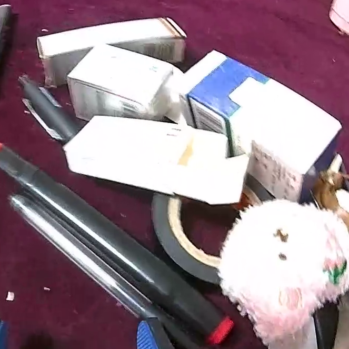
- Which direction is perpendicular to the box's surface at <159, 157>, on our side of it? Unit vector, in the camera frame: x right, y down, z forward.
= (-0.06, -0.59, -0.81)
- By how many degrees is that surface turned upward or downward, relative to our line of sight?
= Up by 39 deg.
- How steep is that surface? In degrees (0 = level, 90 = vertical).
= 12 deg.
